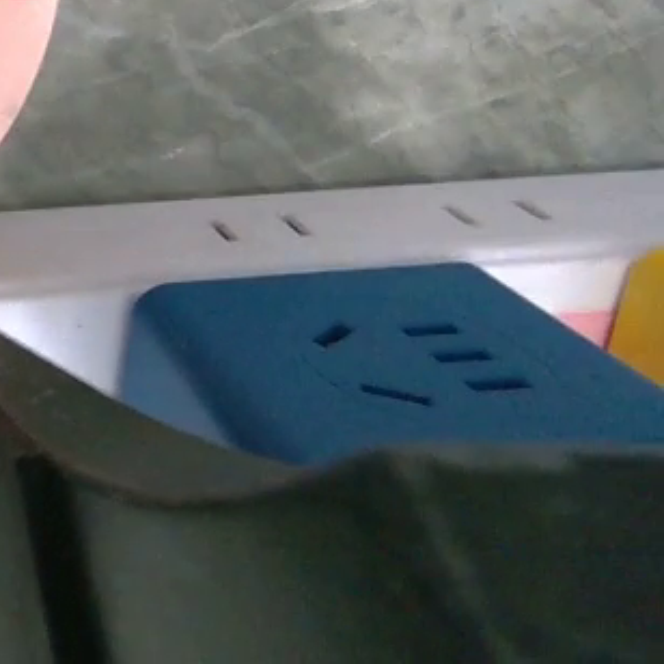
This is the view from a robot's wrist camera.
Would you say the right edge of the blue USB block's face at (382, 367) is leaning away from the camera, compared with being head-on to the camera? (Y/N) Y
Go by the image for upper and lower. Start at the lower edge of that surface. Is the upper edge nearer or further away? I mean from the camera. Further away
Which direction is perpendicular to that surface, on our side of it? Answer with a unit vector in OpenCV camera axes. x=0.15, y=-0.87, z=-0.46
